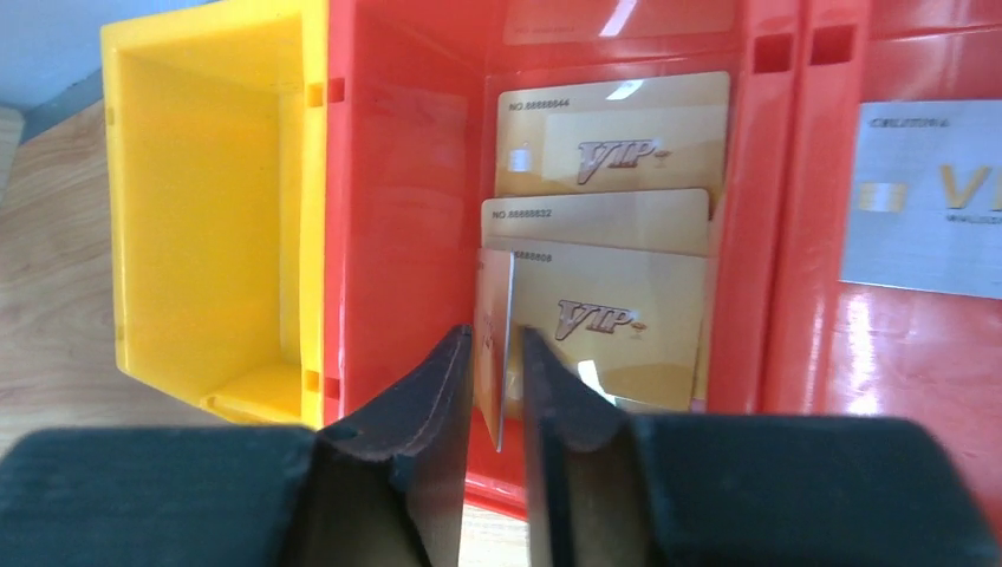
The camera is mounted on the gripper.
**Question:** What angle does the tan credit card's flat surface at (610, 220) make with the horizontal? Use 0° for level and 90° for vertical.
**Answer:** 4°

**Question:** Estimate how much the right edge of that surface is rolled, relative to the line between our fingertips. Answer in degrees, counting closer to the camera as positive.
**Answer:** 24

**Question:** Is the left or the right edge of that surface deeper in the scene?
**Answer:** the left edge

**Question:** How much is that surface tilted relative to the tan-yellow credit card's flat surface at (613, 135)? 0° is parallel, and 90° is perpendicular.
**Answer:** 3°

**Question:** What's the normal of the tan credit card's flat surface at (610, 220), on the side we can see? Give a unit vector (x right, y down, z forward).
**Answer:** (-0.42, 0.03, -0.91)

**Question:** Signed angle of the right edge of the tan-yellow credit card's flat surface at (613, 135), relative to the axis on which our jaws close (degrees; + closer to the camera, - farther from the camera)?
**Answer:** 25

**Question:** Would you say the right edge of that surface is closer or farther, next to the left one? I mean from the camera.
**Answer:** closer

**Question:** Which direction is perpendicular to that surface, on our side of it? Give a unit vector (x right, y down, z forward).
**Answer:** (-0.43, 0.07, -0.90)

